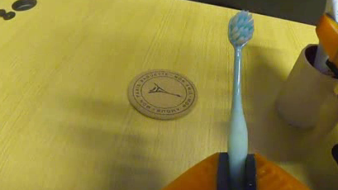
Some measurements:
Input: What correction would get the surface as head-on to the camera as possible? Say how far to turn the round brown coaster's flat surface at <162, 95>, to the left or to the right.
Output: Turn it left by 4°.
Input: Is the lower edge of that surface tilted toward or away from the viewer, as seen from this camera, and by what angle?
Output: Toward by 41°.
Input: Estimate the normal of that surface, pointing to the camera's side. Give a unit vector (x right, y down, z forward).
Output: x=0.07, y=-0.66, z=-0.75
